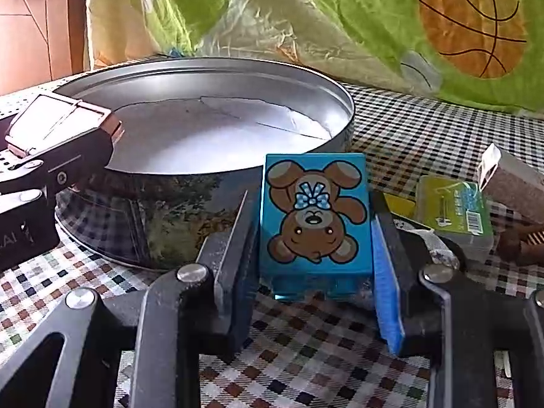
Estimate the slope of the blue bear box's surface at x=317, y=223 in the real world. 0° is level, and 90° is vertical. 34 deg
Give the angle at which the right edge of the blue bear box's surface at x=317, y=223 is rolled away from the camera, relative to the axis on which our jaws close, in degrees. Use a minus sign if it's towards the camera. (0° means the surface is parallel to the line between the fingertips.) -1
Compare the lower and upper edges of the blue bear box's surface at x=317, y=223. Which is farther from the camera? The upper edge
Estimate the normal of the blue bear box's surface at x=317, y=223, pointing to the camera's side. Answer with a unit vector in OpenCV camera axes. [-0.10, -0.36, -0.93]
